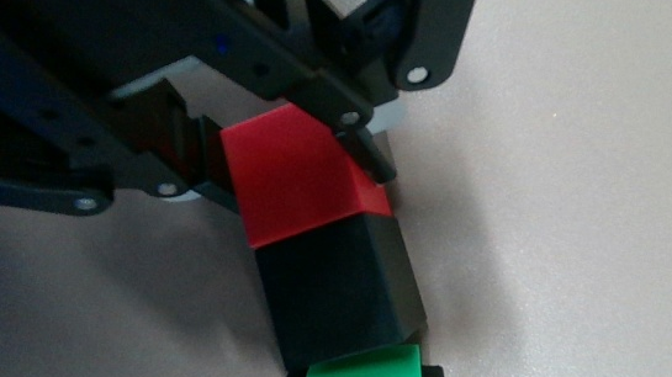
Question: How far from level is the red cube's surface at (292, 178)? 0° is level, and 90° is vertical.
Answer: 5°

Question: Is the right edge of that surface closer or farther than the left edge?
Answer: Closer

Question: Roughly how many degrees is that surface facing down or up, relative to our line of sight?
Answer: 7° up

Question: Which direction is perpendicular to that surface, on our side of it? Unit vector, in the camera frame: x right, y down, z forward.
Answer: x=-0.23, y=-0.10, z=-0.97

